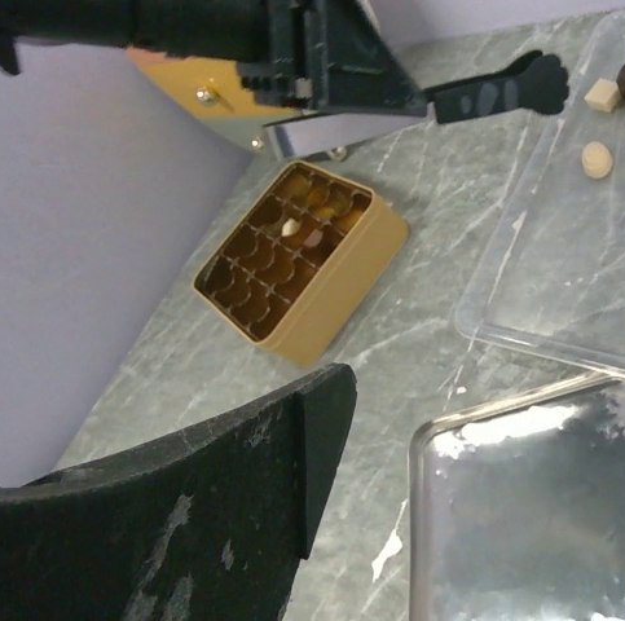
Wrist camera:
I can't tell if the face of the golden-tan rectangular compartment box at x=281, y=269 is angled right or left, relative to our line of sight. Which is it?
left
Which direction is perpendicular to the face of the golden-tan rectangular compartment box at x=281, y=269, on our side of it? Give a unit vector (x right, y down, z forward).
(-0.65, -0.47, -0.60)
